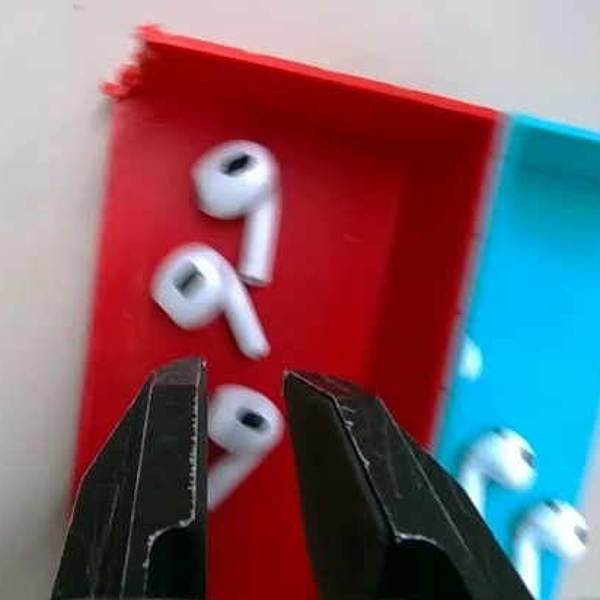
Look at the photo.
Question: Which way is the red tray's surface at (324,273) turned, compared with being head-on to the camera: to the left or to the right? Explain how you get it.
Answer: Normal (right, down, forward): x=0.33, y=0.12, z=-0.94
Result: right

